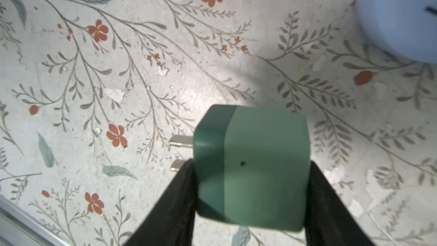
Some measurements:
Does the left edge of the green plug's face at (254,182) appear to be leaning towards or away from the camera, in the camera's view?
away from the camera
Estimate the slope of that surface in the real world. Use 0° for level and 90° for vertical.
6 degrees
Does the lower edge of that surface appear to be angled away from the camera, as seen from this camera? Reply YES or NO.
YES
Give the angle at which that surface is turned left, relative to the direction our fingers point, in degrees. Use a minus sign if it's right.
8
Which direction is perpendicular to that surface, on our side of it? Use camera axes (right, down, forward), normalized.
x=-0.26, y=0.50, z=-0.82
